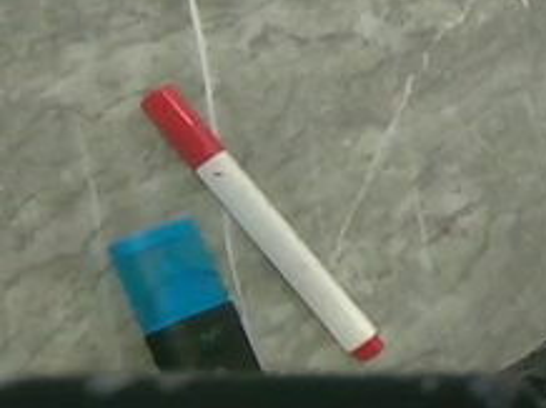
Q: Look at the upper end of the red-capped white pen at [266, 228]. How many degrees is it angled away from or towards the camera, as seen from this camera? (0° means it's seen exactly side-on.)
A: 0 degrees
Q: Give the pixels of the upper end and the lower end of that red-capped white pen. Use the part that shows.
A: [152, 91] and [374, 356]
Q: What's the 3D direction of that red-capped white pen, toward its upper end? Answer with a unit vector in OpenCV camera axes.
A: x=-0.60, y=-0.80, z=0.02
